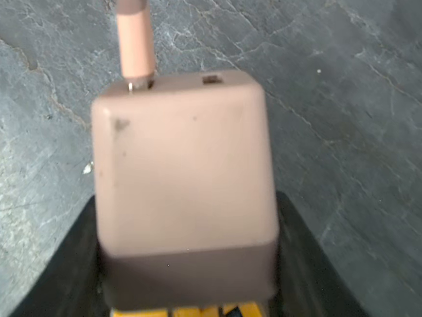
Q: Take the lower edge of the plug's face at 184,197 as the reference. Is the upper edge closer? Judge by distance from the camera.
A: yep
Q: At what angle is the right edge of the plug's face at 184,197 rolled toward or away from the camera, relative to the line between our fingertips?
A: away by 1 degree
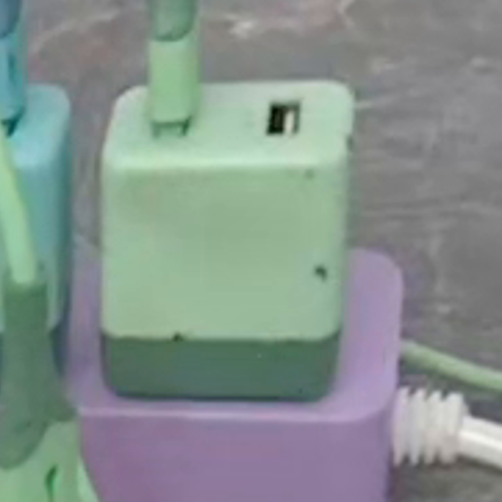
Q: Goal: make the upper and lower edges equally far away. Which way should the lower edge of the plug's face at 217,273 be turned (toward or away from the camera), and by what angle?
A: turn it toward the camera by 31 degrees
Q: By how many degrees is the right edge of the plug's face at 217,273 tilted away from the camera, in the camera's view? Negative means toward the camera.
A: -6
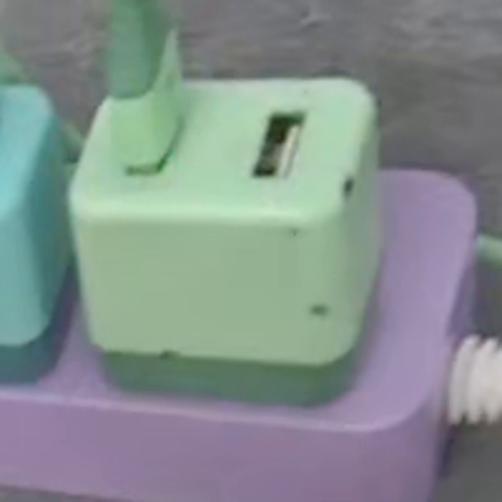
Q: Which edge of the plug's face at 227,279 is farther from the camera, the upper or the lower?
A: lower
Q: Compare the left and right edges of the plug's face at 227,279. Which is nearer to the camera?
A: right
